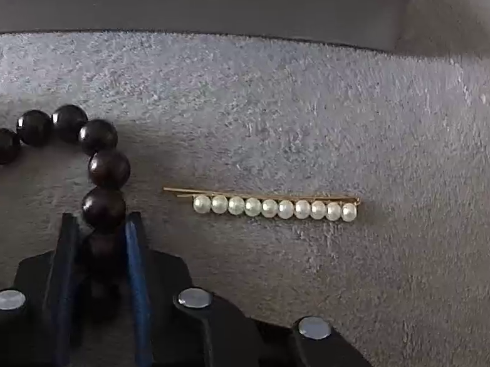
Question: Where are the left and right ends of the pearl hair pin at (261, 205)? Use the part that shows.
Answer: (161, 197) and (360, 210)

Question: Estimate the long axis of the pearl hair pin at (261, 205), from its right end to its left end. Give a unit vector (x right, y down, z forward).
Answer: x=-1.00, y=-0.07, z=-0.04

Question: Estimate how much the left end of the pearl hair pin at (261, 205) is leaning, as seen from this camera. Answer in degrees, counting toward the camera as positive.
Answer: 5

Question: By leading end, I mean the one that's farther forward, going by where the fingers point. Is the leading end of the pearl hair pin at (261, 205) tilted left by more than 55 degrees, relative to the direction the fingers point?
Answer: Yes.

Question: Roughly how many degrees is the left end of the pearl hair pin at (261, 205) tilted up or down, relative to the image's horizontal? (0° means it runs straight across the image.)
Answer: 4 degrees up.

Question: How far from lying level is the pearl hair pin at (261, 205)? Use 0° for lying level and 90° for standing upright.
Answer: 1 degree.

